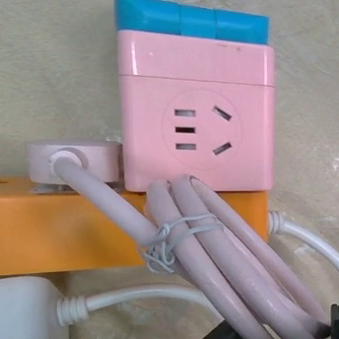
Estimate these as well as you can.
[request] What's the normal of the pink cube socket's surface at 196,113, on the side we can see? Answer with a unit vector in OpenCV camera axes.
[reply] [-0.01, 0.02, -1.00]
